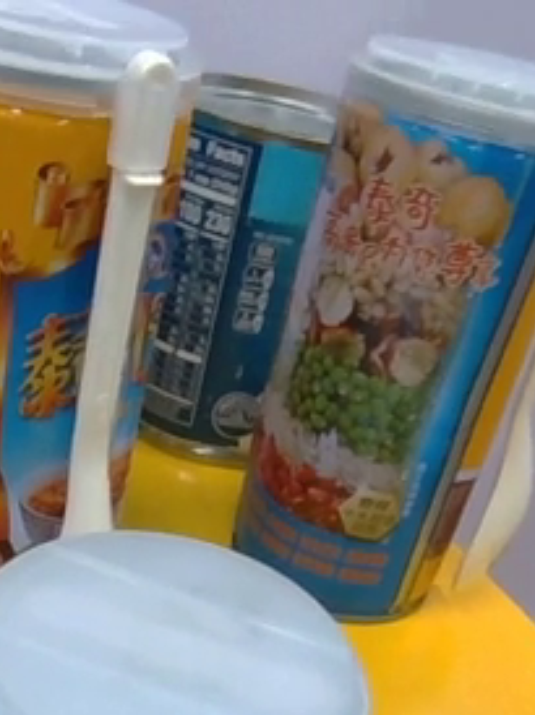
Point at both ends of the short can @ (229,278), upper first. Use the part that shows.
(279,83) and (184,453)
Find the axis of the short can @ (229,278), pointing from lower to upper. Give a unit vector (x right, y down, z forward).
[0.26, -0.90, -0.36]
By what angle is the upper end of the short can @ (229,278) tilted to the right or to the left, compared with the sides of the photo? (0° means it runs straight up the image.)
14 degrees right
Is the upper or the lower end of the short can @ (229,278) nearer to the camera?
Upper
